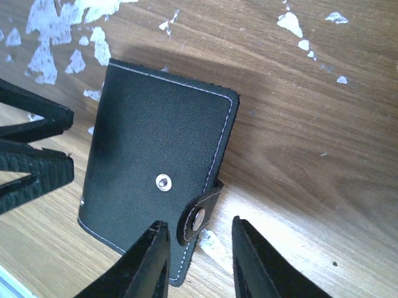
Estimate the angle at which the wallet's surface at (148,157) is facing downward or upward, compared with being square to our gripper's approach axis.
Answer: 21° upward
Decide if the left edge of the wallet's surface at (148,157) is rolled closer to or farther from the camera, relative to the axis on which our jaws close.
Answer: farther from the camera
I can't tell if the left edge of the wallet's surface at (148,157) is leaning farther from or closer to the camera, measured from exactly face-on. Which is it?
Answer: farther from the camera
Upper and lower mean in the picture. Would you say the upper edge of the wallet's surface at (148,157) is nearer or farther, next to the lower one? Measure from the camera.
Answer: nearer
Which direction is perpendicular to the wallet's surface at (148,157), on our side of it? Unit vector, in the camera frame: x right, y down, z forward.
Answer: [-0.43, 0.09, -0.90]
